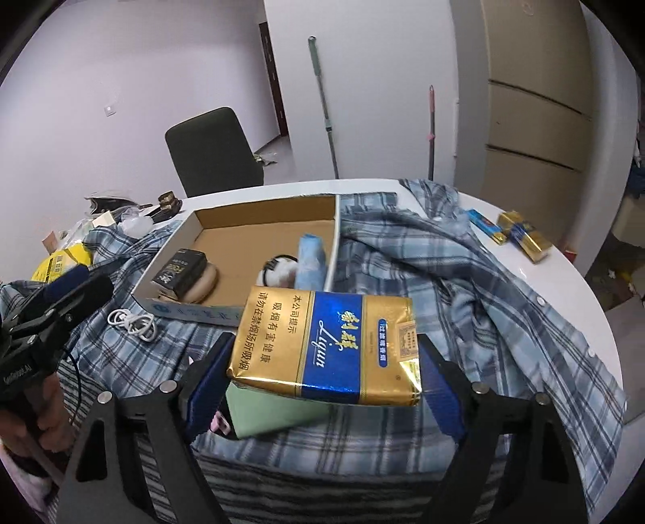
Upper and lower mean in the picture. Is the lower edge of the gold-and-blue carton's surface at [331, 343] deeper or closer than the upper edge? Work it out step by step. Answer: Normal (right, down, forward): [0.00, -0.73, -0.69]
Result: Closer.
